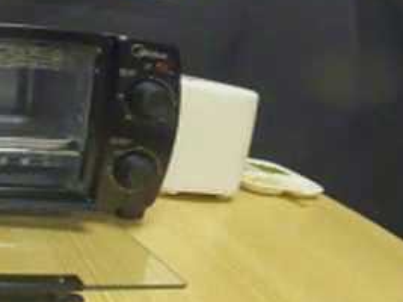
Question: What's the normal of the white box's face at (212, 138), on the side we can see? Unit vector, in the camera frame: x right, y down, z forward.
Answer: (0.41, 0.36, -0.84)

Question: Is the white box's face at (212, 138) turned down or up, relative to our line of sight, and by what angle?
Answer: 21 degrees down.

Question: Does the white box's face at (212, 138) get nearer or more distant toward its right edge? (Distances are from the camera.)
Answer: More distant.

